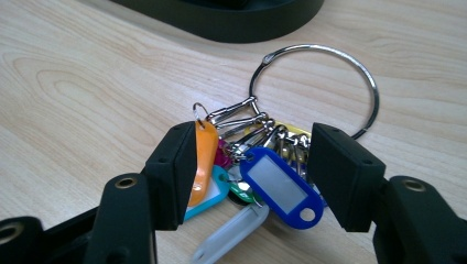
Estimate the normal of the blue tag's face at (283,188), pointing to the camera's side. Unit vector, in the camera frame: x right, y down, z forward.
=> x=-0.21, y=-0.07, z=-0.98
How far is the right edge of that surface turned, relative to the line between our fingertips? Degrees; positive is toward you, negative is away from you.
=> 13
